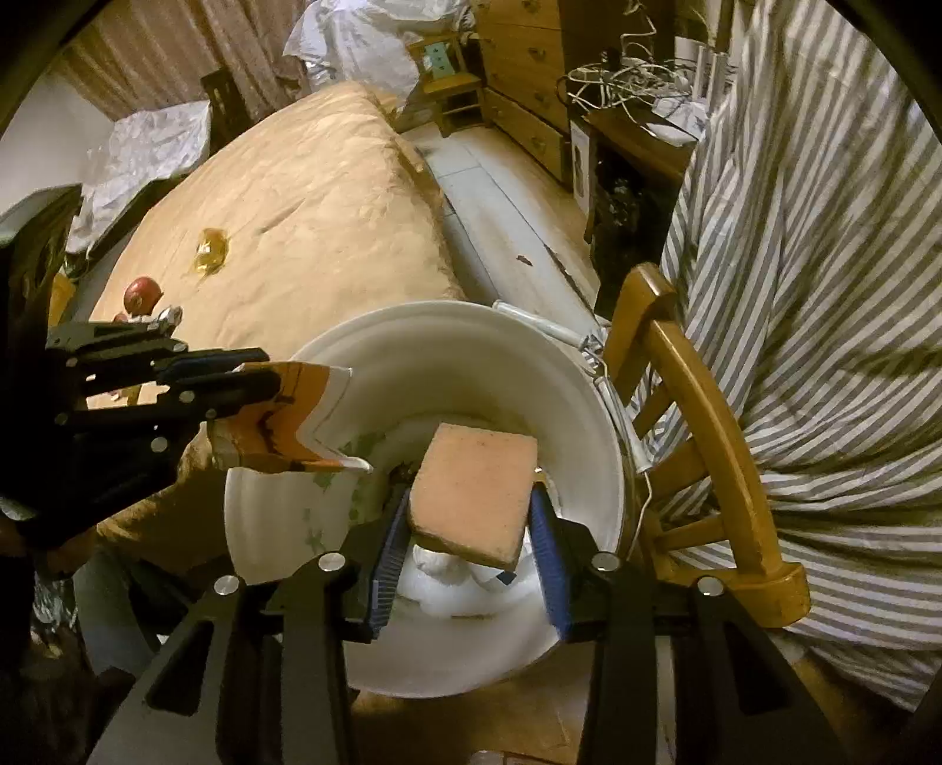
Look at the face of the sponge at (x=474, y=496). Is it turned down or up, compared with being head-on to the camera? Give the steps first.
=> Normal (right, down, forward): x=0.01, y=-0.75, z=-0.67
Result: up
